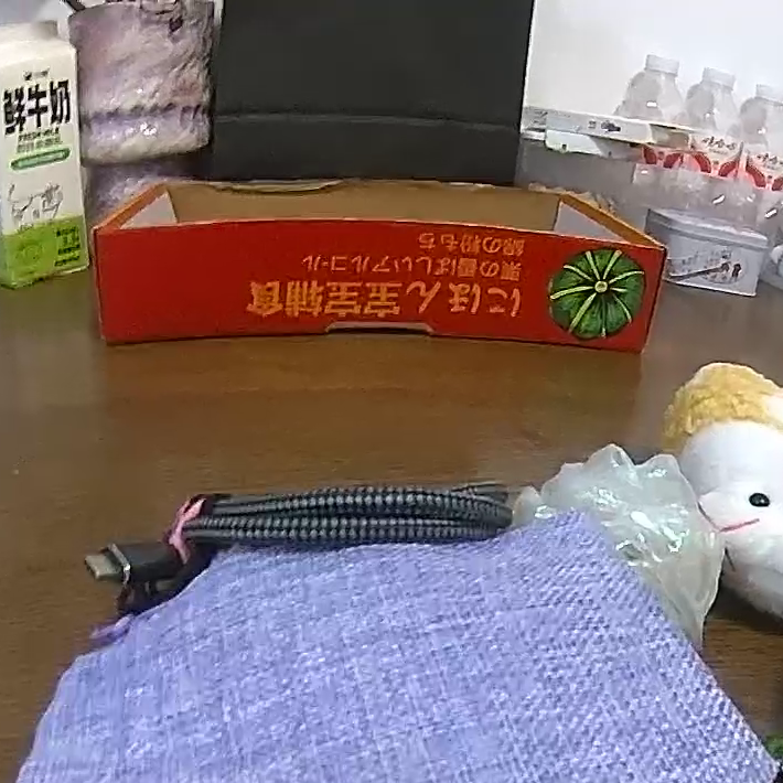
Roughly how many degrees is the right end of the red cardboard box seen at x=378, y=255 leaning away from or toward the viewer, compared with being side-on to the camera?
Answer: toward by 2 degrees
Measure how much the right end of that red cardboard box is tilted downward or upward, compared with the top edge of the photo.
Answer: down by 3 degrees
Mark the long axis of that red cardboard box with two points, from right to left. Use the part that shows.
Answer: x=660, y=288 and x=95, y=260
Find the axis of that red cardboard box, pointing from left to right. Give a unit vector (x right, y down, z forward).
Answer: [1.00, 0.06, 0.00]
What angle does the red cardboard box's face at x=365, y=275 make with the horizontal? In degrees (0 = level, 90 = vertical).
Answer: 87 degrees
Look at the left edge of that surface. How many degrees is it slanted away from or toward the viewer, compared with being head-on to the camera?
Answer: toward by 3 degrees
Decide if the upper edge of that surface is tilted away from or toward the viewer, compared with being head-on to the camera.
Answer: toward
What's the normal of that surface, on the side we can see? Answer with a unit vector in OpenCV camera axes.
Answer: [0.08, 0.42, -0.90]
